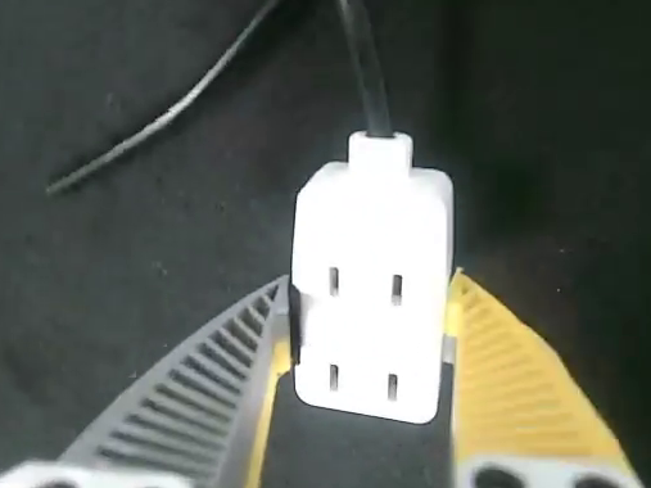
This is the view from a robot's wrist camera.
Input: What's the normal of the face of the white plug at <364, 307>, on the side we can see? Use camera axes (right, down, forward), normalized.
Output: (-0.20, 0.28, -0.94)
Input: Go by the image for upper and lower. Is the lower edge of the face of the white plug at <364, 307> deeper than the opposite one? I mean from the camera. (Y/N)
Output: Y
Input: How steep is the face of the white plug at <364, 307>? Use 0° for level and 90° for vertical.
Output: 5 degrees
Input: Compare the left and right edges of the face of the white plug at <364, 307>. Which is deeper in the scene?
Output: Left
